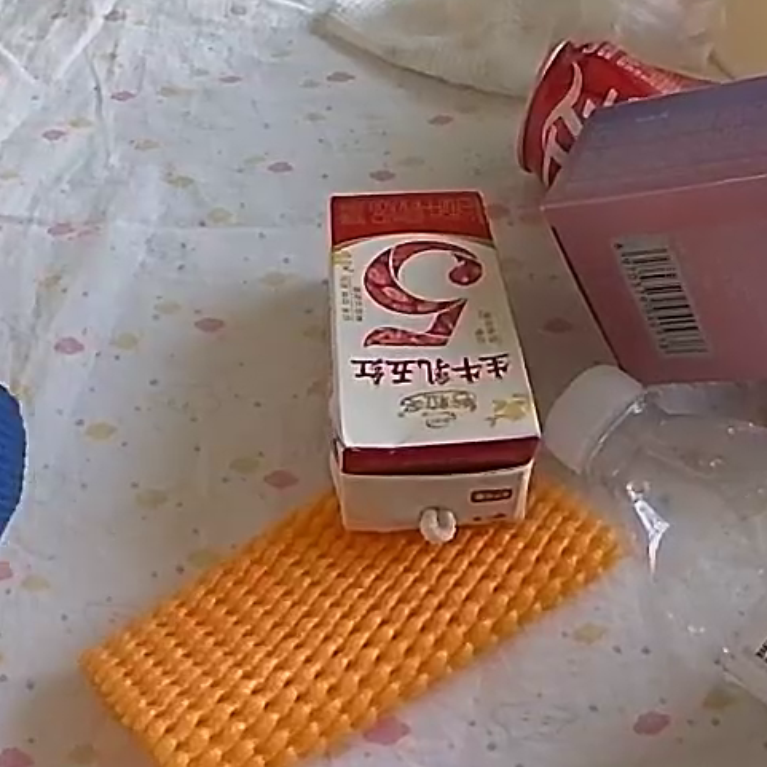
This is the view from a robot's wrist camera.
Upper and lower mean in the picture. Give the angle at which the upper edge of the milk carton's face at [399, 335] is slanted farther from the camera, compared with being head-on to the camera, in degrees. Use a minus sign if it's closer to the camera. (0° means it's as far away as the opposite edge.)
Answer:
46
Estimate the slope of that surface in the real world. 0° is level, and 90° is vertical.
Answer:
6 deg
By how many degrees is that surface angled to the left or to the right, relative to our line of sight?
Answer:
to the right by 4 deg
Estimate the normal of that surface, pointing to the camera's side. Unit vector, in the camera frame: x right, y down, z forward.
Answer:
(0.04, -0.68, -0.73)
